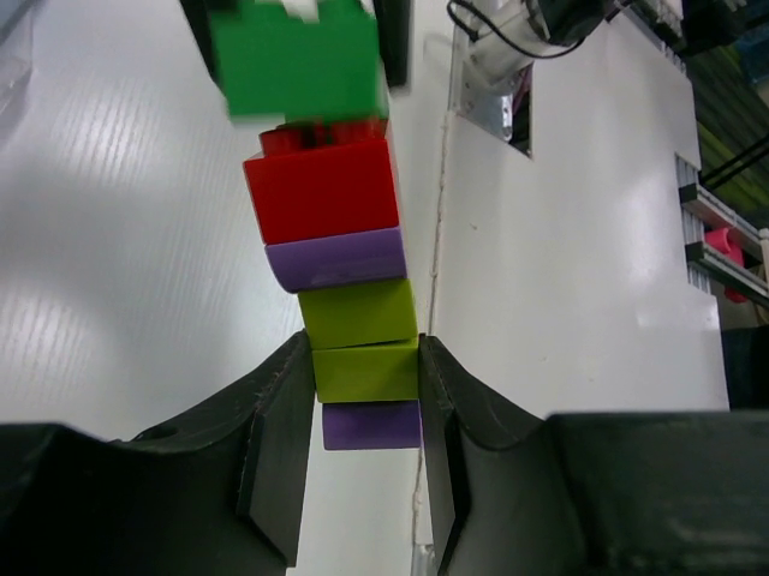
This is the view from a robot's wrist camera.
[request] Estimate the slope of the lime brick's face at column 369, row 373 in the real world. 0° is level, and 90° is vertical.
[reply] 50 degrees.
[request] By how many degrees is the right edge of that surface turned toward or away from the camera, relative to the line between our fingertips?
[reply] Toward the camera by 1 degree.
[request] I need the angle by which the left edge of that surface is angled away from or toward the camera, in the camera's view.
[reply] Away from the camera by 3 degrees.
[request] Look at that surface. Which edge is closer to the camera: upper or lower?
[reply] The upper edge.
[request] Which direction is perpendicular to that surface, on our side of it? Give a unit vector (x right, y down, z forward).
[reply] (-0.02, 0.40, -0.91)
